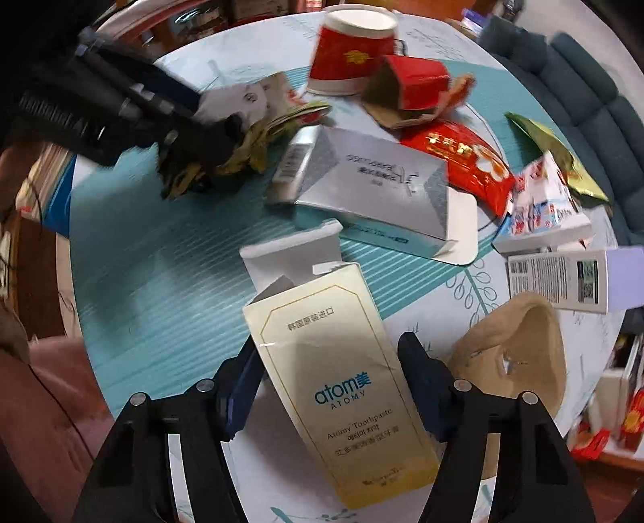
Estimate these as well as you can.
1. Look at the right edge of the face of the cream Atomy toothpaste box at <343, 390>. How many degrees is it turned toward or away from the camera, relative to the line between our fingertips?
Away by 2 degrees.
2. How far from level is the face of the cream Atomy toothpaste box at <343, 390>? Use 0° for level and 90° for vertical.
4 degrees.
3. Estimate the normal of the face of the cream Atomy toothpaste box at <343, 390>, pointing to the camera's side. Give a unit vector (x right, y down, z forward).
[-0.01, -0.27, -0.96]
